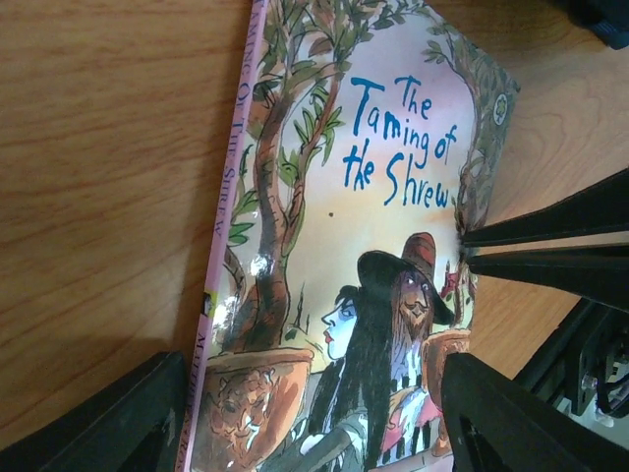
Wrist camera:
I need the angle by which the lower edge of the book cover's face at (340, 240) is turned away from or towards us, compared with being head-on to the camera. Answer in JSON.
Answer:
{"direction": "away", "degrees": 9}
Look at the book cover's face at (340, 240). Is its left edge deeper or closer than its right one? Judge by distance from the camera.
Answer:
closer
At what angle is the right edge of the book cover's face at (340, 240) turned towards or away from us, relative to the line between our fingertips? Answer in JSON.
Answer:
{"direction": "away", "degrees": 37}
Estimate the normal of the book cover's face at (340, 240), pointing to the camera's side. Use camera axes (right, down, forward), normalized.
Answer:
[0.60, 0.11, -0.79]
